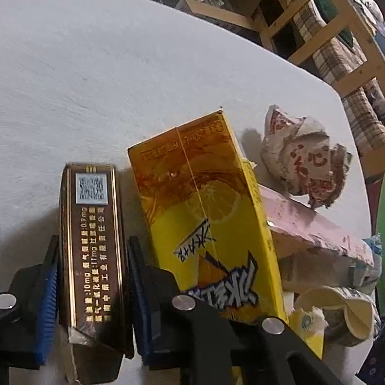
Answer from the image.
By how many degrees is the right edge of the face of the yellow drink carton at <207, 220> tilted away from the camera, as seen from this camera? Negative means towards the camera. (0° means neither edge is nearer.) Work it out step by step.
Normal (right, down, forward): [-0.28, -0.04, -0.96]
Result: -14

